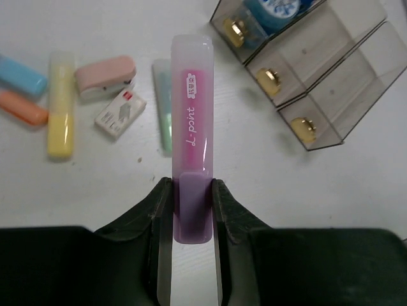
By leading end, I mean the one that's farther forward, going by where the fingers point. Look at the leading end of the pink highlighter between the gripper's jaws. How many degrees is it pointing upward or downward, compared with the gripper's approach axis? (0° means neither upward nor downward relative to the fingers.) up by 41°
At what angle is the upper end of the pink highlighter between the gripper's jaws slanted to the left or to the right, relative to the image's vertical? 0°
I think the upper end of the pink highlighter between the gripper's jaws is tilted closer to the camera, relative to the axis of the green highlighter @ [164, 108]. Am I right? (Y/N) Y
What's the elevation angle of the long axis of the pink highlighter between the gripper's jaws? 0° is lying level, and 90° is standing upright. 10°
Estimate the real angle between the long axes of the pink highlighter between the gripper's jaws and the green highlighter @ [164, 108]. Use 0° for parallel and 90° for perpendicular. 11°
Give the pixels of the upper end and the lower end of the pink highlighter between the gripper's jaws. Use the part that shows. [193, 35] and [192, 243]
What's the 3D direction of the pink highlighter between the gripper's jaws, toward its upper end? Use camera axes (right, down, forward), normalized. x=0.00, y=-1.00, z=-0.02
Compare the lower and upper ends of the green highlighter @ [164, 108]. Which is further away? upper
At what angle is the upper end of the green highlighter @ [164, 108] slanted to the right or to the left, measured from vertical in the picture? left by 4°
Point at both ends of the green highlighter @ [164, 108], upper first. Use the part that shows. [161, 59] and [167, 154]
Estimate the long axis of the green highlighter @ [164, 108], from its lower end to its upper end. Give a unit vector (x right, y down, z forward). x=-0.09, y=-0.99, z=0.15
